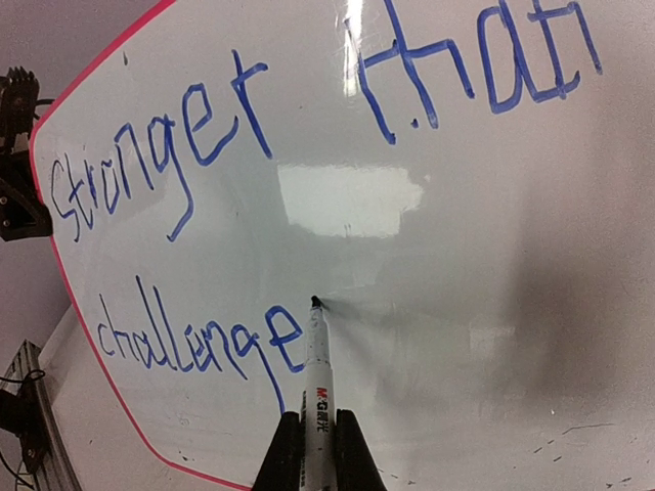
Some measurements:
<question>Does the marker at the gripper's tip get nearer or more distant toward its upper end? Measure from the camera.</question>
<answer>More distant</answer>
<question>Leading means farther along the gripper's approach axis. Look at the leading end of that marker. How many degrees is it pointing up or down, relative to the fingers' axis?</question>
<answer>Down by 2°</answer>
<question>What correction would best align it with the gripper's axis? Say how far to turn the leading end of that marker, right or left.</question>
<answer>Turn it right by 1°</answer>
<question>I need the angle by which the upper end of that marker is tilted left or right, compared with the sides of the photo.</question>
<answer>Left by 1°</answer>
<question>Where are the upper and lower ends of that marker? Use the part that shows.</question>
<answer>x=317, y=296 and x=319, y=490</answer>
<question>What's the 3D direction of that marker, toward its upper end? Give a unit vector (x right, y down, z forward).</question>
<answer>(-0.03, -0.40, 0.91)</answer>
